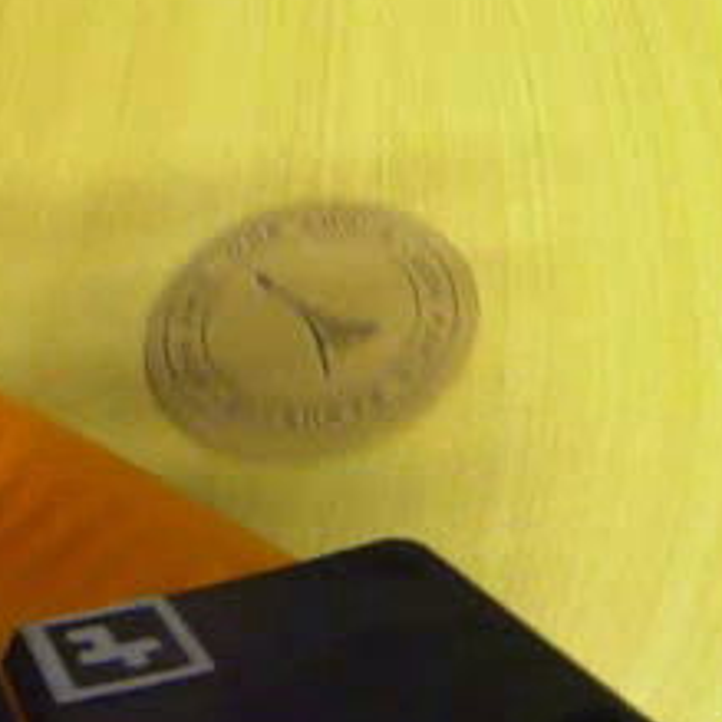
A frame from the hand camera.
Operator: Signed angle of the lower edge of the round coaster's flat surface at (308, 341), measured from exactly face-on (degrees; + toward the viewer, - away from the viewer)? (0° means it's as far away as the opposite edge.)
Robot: 27
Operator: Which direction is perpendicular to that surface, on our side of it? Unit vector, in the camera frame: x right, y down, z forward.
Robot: [0.02, -0.43, -0.90]
